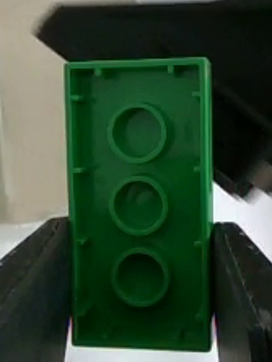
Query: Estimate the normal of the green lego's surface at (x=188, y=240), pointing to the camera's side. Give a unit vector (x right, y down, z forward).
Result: [-0.19, 0.02, -0.98]
